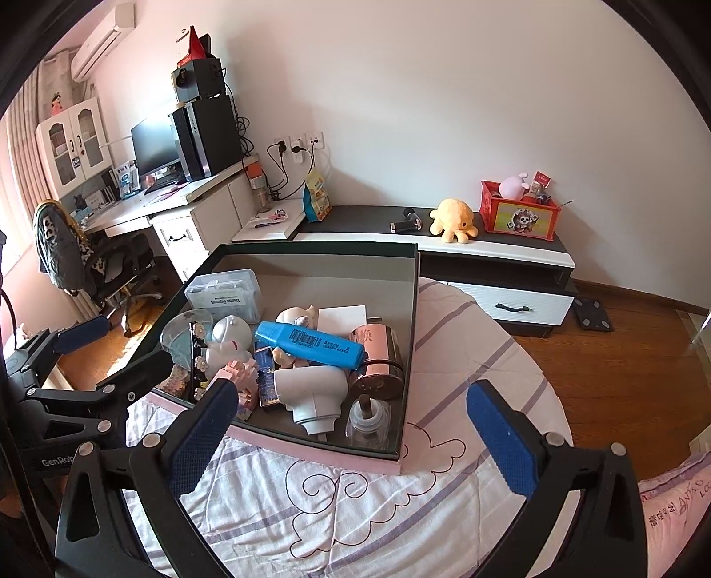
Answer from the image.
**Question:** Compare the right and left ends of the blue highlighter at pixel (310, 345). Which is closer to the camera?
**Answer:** Right.

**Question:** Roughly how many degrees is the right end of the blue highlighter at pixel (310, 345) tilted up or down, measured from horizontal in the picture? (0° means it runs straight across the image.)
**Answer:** 16 degrees down.

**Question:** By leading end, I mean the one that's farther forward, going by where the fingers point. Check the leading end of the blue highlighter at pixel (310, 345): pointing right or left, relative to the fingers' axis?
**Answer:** Left.

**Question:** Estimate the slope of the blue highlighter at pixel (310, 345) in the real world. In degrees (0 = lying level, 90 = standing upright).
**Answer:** 1 degree.

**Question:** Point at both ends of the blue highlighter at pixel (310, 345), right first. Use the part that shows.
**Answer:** (365, 360) and (255, 328)

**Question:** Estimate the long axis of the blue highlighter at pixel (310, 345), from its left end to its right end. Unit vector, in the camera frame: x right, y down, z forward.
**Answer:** [0.92, 0.15, -0.37]

